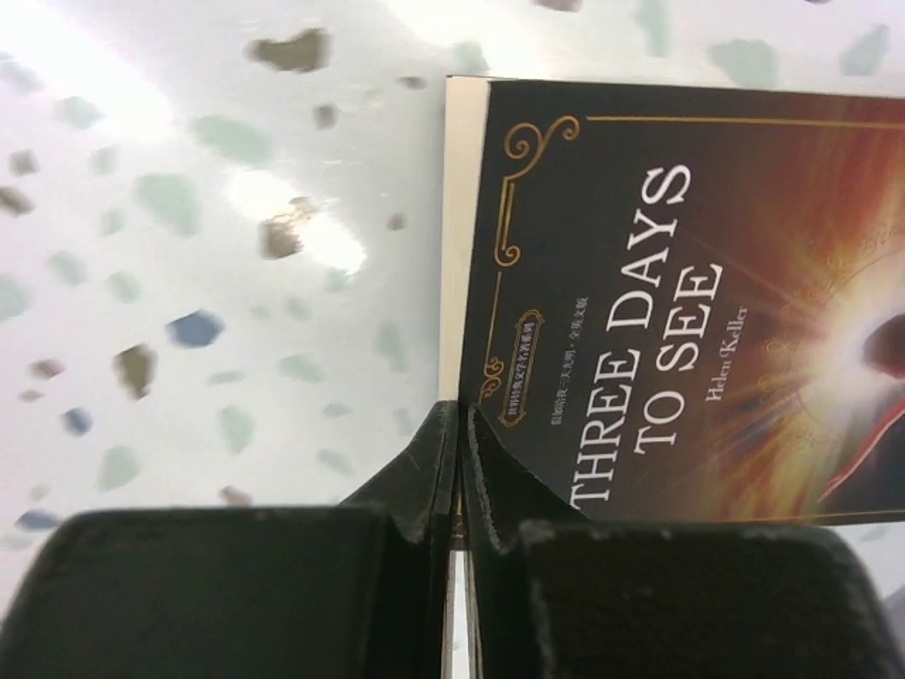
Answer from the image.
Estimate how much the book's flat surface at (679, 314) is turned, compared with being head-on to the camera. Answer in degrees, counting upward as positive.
-22
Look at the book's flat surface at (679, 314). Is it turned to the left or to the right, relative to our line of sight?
Right.
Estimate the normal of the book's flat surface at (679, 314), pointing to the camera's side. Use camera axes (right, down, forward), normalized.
(0.08, 0.37, -0.93)
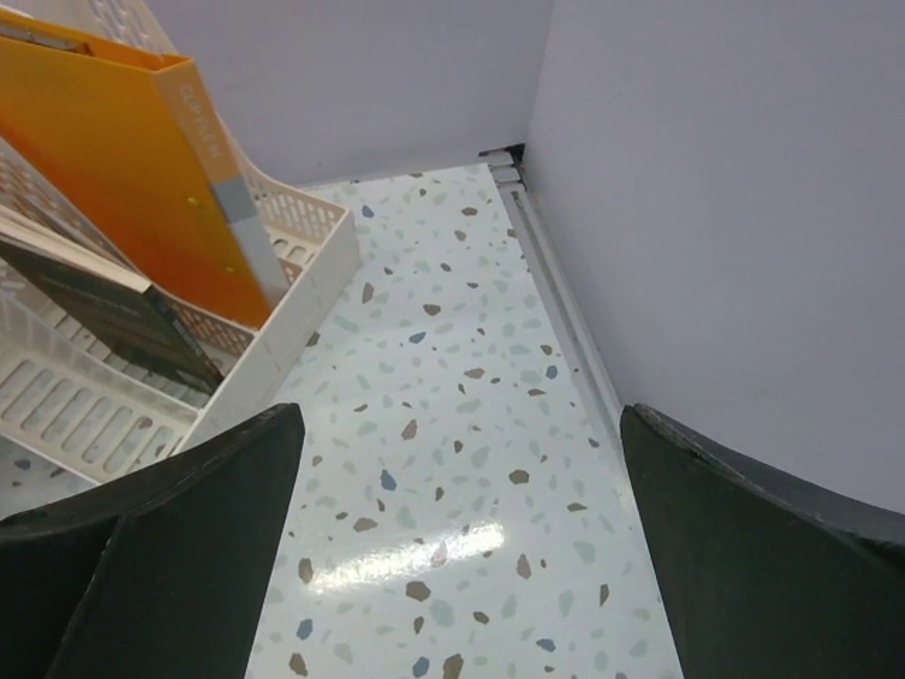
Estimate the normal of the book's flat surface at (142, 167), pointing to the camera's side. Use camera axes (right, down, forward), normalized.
(-0.27, 0.85, -0.46)
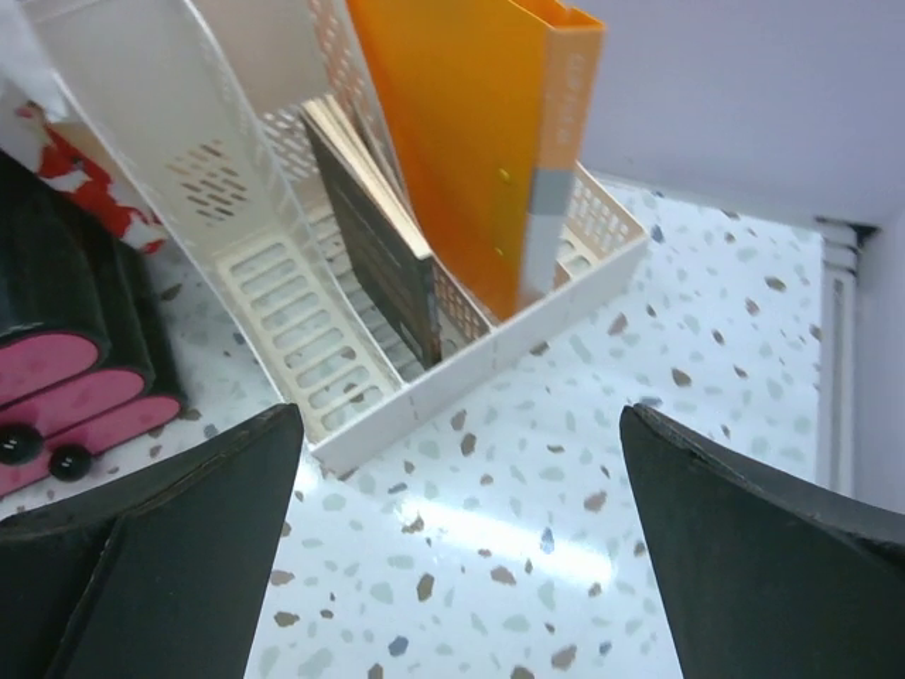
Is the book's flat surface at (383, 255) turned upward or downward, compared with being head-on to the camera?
Down.
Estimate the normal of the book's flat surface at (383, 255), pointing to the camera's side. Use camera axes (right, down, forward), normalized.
(-0.81, 0.54, -0.24)
